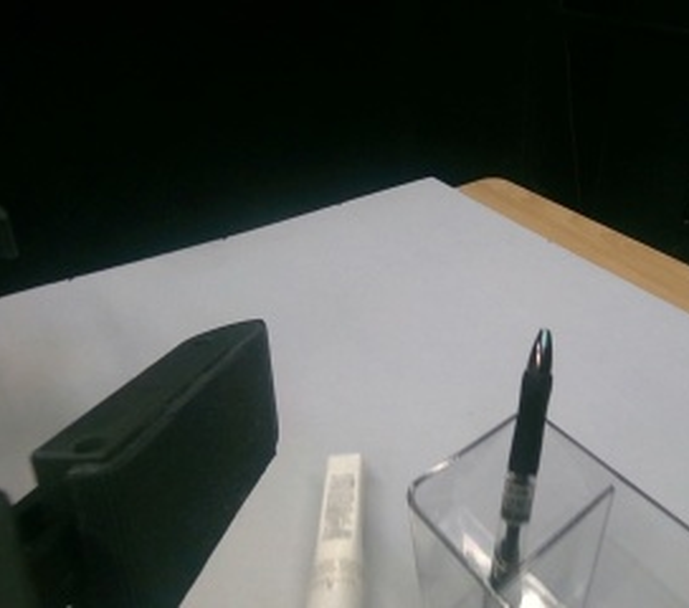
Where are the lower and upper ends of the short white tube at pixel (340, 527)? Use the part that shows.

(335, 607) and (346, 454)

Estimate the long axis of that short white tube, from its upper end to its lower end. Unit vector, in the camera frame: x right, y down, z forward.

[-0.06, 0.53, -0.85]

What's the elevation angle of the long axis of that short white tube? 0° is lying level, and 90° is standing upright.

3 degrees

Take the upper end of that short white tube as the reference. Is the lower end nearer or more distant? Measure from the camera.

nearer

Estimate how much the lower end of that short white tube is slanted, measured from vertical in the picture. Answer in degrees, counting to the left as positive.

4

